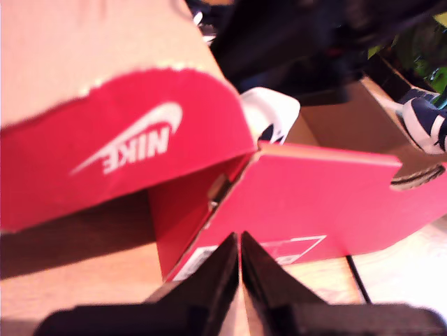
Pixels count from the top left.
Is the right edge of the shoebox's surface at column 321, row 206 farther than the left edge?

yep

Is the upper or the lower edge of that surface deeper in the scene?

the lower edge

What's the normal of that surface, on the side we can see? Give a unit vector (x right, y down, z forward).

(0.29, 0.77, -0.56)

